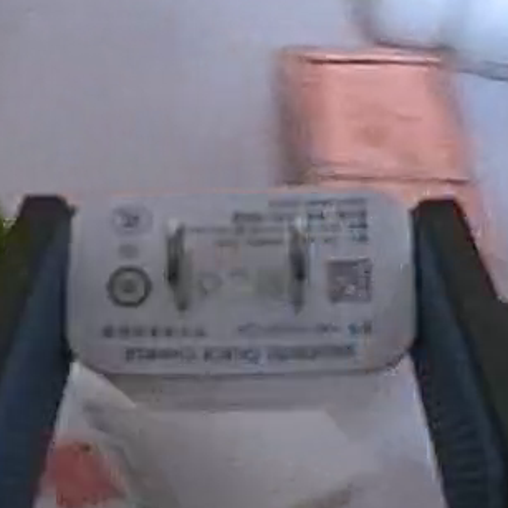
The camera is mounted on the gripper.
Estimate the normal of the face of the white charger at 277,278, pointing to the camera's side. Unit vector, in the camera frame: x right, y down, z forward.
(0.05, -0.32, -0.95)
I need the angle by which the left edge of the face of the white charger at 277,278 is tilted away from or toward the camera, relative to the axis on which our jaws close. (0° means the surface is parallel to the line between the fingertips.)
1 deg toward the camera.
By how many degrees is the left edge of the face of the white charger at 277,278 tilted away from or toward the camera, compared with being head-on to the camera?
4 deg toward the camera.
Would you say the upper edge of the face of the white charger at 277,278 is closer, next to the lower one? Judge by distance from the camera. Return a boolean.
False
